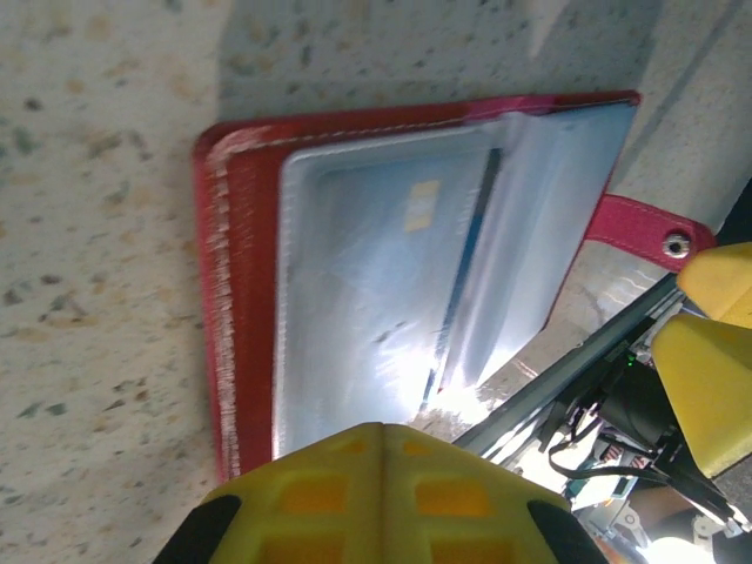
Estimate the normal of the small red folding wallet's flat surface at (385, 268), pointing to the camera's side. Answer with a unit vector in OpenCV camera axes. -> (0.65, 0.47, -0.60)
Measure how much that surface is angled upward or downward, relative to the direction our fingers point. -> 12 degrees down
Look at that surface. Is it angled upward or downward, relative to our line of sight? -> down
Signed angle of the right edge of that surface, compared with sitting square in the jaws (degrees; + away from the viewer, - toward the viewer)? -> 42
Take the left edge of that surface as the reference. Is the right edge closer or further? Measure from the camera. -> further
